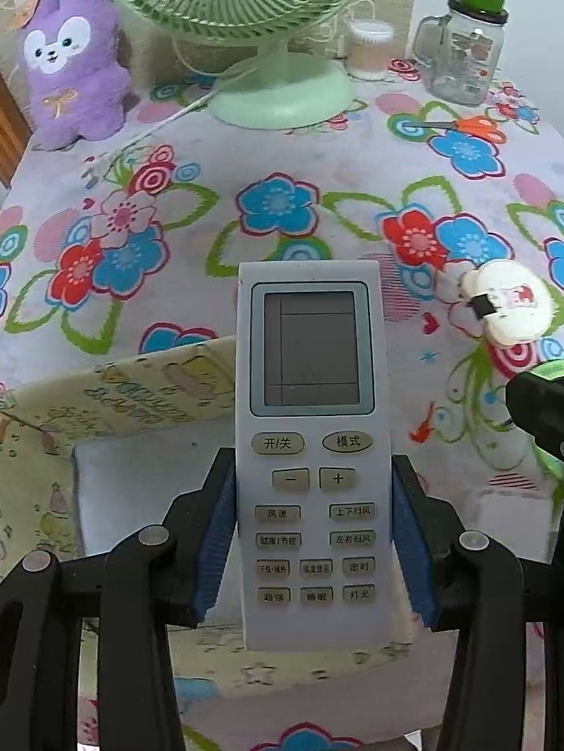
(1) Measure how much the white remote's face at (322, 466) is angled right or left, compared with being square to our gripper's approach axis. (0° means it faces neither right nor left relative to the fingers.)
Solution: 0 deg
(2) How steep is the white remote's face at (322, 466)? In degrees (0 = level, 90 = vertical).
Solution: 10 deg
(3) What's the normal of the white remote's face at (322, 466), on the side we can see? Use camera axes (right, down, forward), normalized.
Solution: [-0.06, -0.17, -0.98]
